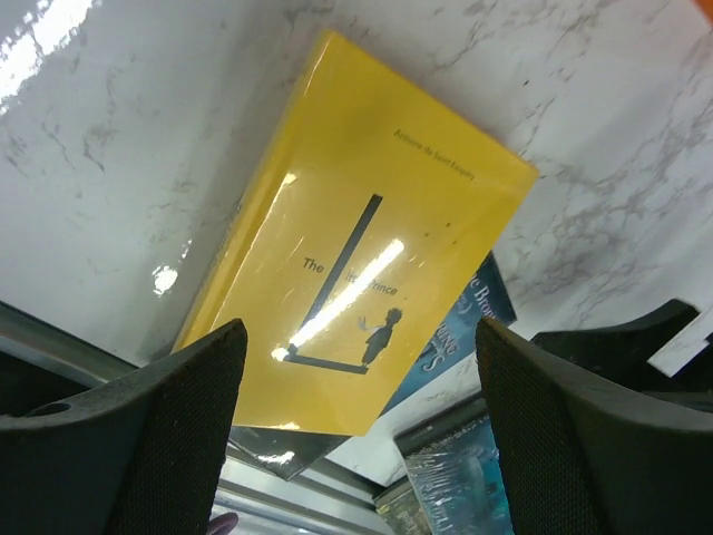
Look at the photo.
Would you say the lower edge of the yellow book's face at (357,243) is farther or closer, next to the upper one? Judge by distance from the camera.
farther
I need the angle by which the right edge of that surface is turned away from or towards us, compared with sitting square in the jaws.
away by 22°
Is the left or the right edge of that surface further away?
right
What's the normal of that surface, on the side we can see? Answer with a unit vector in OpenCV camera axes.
x=0.36, y=0.48, z=-0.80
